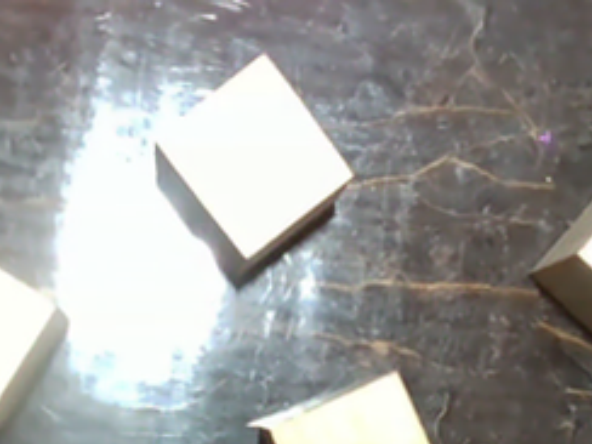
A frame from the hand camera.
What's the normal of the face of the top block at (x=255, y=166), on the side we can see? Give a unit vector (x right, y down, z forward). x=0.11, y=-0.15, z=-0.98
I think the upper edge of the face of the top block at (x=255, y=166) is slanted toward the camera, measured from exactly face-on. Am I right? No.
